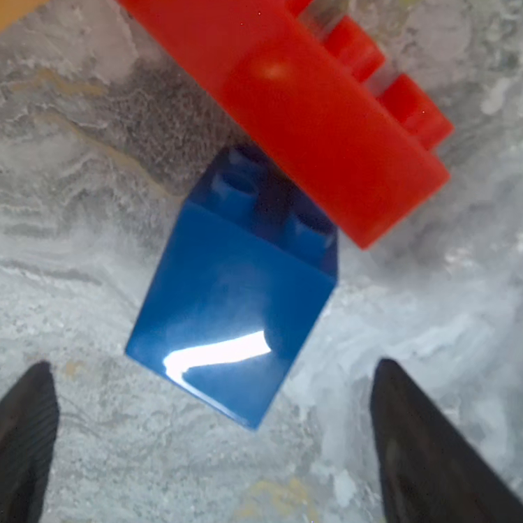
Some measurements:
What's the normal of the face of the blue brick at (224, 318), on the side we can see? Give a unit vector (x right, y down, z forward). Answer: x=-0.15, y=0.45, z=-0.88
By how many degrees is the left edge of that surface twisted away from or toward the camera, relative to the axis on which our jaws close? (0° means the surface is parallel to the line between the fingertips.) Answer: 15° away from the camera
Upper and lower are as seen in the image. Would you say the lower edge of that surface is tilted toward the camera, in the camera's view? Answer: No
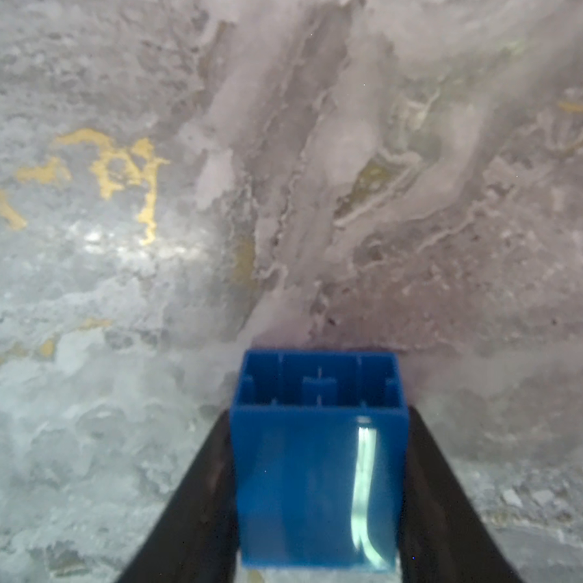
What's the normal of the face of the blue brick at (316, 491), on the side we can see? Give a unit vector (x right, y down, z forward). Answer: x=-0.07, y=0.40, z=-0.91
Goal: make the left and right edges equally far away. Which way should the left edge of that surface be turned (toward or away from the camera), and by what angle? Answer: Turn it 1° toward the camera
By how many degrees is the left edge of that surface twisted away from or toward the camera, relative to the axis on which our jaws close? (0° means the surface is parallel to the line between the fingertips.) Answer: 1° away from the camera
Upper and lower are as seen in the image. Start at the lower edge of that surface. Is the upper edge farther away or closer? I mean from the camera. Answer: Closer
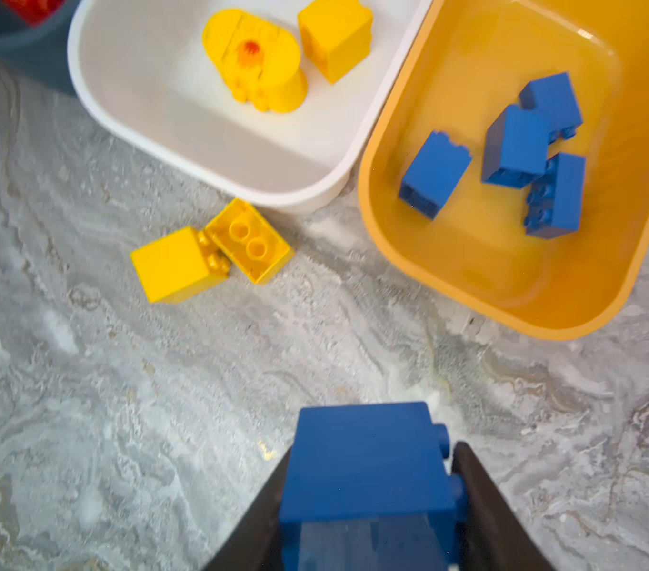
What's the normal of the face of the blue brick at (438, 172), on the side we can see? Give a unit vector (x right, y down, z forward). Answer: x=-0.10, y=-0.05, z=-0.99
